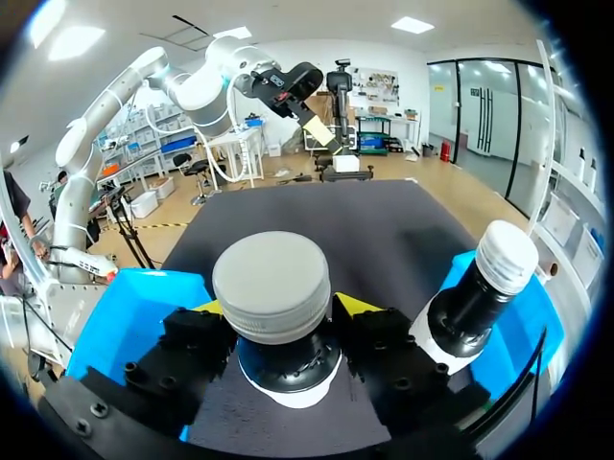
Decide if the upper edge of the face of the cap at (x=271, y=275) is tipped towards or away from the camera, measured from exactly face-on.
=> away
